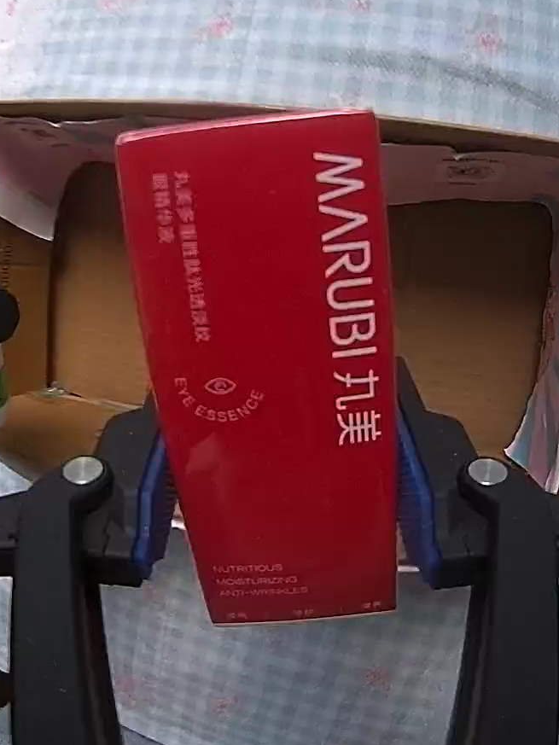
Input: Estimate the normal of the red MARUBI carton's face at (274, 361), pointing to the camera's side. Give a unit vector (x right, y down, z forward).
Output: x=0.00, y=0.38, z=-0.93
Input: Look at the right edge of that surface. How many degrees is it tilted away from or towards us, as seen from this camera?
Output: towards by 1 deg
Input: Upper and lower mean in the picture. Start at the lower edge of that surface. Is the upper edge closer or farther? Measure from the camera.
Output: closer
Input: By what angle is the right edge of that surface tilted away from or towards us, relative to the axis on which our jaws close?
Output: 0 deg
